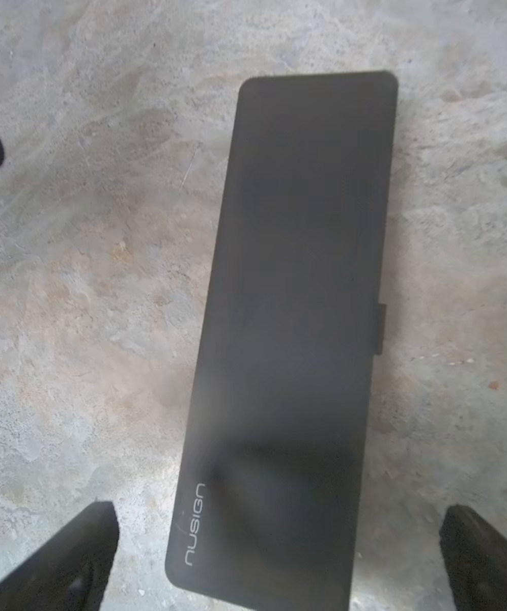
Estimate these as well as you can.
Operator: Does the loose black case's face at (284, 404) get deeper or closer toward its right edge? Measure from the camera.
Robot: closer
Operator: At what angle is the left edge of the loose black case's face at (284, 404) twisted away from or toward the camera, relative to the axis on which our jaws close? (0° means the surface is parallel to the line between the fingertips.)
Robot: away by 14°
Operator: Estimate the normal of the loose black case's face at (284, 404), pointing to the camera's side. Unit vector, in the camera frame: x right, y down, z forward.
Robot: (-0.32, -0.23, -0.92)
